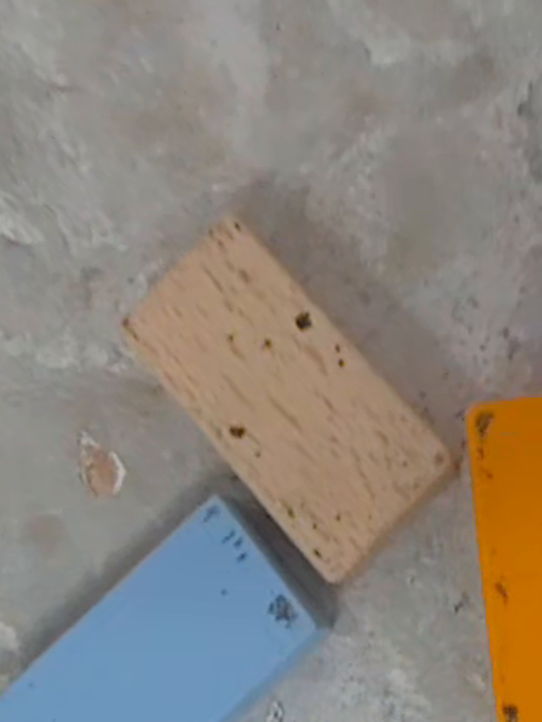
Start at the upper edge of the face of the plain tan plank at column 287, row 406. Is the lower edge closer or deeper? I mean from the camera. Closer
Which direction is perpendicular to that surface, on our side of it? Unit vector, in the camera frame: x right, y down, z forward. (-0.23, -0.18, -0.95)
